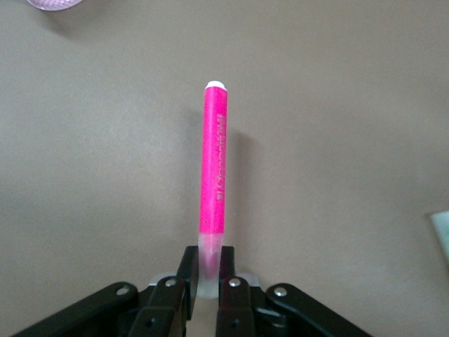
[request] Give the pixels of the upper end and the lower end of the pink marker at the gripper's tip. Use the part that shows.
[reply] column 217, row 81 and column 208, row 298
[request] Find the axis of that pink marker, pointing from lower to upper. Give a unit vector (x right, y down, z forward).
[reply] [0.04, -0.99, 0.15]
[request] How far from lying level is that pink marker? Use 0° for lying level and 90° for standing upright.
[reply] 7 degrees
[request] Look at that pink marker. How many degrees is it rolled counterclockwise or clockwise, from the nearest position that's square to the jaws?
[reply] 3 degrees CW
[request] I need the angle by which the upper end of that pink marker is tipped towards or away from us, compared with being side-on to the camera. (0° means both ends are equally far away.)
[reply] 5 degrees away
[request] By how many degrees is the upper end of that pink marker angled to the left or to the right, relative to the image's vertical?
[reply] 2 degrees right
